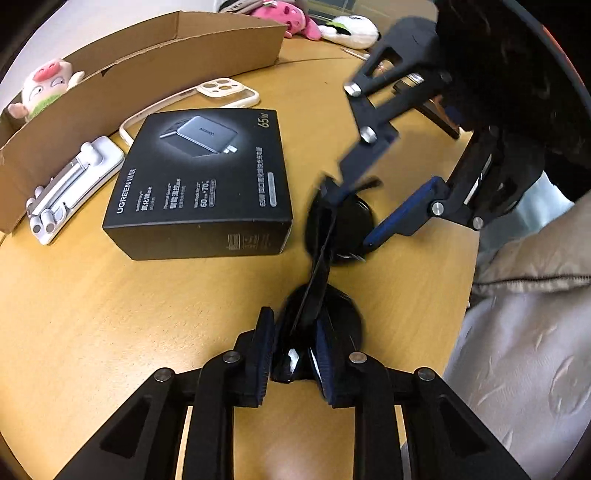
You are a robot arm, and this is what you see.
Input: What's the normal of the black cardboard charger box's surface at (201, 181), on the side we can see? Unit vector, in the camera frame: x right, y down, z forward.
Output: (0.26, -0.45, -0.86)
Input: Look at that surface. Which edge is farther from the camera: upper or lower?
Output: upper
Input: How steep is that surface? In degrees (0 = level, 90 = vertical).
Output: 2 deg
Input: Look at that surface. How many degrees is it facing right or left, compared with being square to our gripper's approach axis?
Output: right by 18 deg
